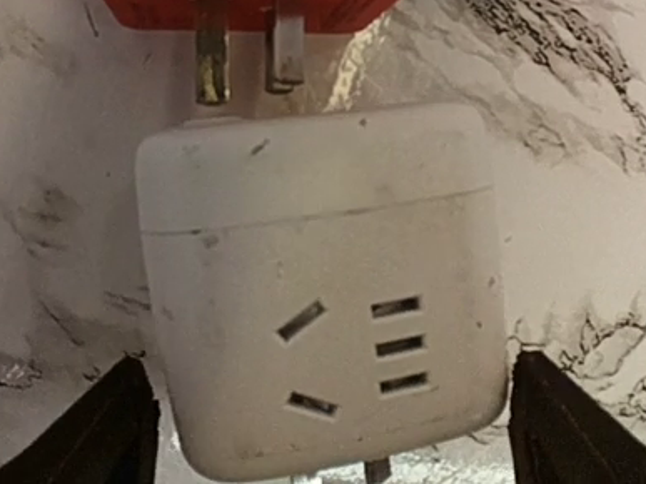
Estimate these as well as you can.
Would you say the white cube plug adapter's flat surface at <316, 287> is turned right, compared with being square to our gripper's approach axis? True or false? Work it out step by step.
Normal (right, down, forward): (0.13, 0.06, -0.99)
Fingers: (0.01, -0.64, 0.77)
Result: True.
